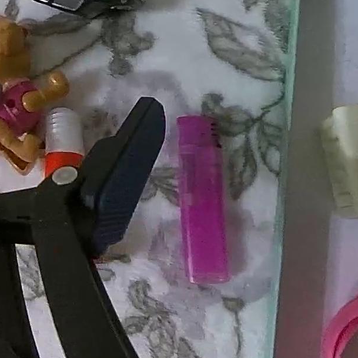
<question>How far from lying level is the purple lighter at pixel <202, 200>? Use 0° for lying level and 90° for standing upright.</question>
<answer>0 degrees.</answer>
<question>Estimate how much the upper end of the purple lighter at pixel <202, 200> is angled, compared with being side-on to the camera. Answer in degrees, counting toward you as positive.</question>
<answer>0</answer>
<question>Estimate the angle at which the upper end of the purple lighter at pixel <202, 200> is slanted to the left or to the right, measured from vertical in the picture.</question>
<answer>2 degrees left.</answer>
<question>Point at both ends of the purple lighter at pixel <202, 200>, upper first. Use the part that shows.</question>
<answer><200, 114> and <207, 284></answer>
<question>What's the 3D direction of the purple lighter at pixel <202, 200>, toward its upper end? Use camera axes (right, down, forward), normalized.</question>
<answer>(0.01, -1.00, 0.06)</answer>
